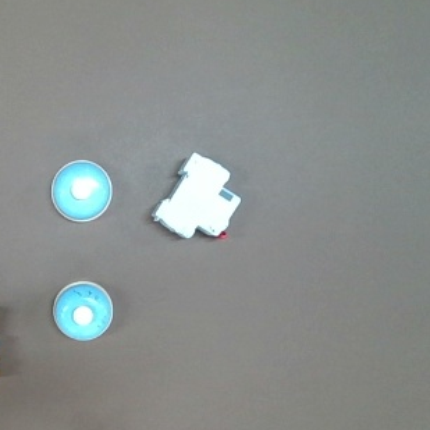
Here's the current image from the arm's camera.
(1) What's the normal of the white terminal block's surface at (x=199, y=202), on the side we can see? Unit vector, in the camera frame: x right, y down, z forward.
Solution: x=0.23, y=-0.01, z=-0.97
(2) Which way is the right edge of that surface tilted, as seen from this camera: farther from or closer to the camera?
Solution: farther
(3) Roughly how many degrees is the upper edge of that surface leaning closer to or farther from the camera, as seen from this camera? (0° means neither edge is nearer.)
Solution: farther by 2°
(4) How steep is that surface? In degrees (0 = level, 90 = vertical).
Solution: 0°
